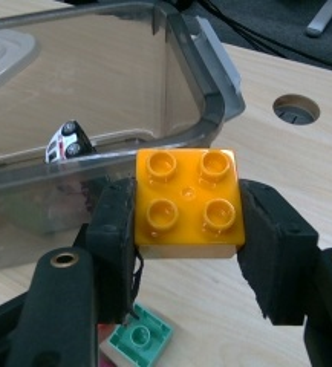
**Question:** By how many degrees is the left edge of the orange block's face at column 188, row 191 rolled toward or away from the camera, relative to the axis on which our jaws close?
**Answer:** 2 degrees away from the camera

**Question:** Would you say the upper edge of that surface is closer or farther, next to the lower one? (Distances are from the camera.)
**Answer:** Farther

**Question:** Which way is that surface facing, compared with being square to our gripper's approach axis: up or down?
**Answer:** Up

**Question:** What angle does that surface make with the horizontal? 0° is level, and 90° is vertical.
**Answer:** 8 degrees

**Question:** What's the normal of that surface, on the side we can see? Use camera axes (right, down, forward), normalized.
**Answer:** [-0.01, -0.46, -0.89]

